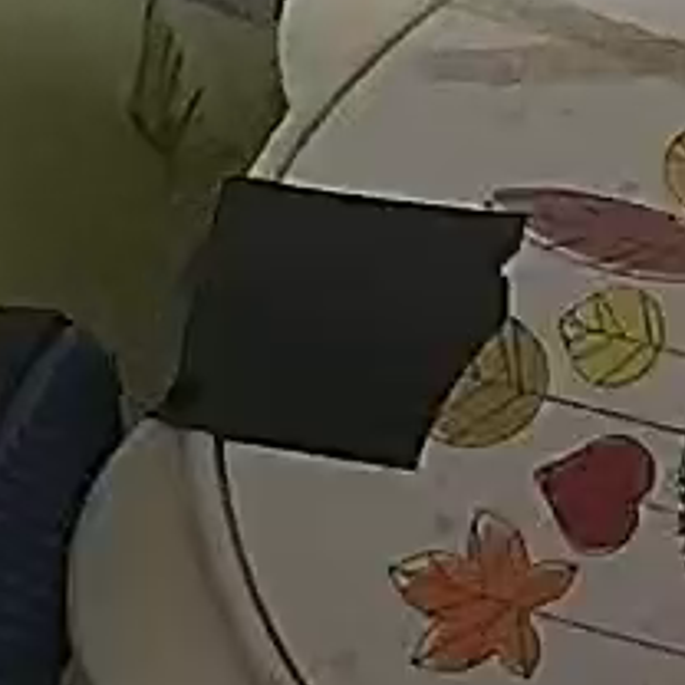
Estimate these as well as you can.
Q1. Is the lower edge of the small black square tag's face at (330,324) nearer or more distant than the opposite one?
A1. Nearer

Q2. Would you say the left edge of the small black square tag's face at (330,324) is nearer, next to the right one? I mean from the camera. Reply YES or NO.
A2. NO

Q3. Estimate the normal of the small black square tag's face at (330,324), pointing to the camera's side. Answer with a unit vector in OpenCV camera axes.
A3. (-0.15, -0.43, -0.89)

